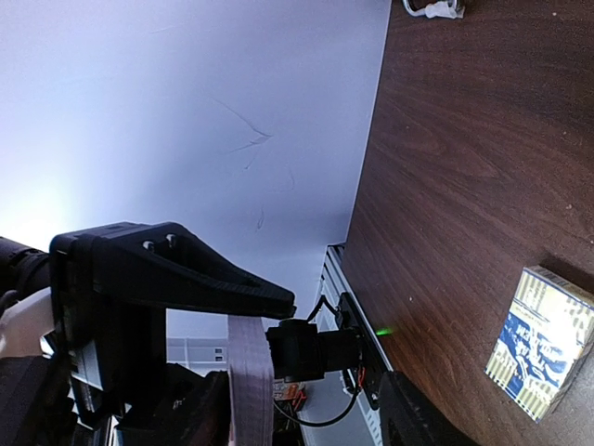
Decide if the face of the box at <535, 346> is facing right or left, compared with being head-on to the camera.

Left

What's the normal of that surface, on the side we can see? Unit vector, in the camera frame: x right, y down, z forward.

(-0.97, 0.00, -0.24)

